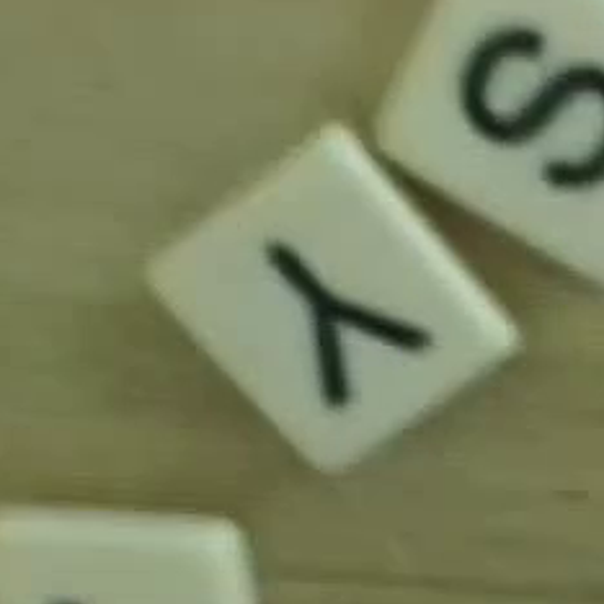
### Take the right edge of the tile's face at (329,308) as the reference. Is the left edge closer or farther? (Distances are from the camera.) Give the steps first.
Normal (right, down, forward): [-0.30, 0.26, -0.92]
Result: farther

